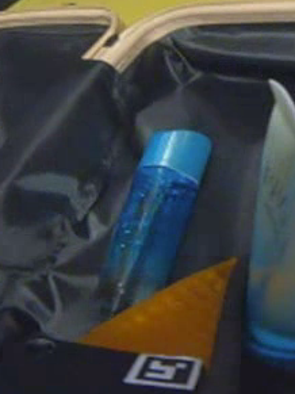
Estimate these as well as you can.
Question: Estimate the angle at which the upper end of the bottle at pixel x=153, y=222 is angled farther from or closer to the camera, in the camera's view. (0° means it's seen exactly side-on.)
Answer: 10° farther

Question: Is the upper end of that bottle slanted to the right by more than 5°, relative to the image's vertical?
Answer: yes

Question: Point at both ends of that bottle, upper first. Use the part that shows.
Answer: x=183, y=128 and x=127, y=316

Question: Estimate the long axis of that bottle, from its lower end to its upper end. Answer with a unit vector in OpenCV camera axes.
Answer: [0.28, -0.93, 0.22]

